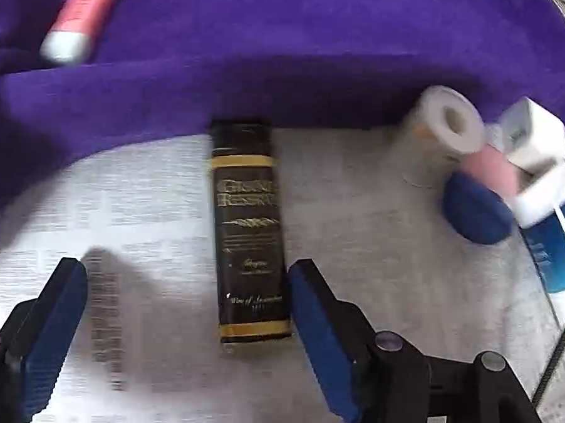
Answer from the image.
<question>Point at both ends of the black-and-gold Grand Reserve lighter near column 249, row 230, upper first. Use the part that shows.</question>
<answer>column 238, row 120 and column 256, row 341</answer>
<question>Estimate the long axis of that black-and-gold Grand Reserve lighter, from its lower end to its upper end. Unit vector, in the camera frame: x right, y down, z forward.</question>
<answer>x=-0.12, y=-0.94, z=0.31</answer>
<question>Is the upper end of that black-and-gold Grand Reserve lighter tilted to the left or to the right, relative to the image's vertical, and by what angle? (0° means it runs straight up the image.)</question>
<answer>To the left by 5°</answer>
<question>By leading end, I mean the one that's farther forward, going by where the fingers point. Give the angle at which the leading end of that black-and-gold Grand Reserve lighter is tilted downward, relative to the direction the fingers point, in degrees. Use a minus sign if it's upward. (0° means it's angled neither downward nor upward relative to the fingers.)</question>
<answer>-49</answer>
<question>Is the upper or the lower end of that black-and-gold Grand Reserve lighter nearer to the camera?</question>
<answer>The lower end</answer>
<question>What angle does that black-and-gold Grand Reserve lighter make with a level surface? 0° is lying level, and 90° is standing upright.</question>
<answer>3°</answer>
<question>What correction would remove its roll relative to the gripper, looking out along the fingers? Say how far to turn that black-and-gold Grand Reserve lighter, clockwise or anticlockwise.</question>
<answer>Turn it clockwise by 2°</answer>
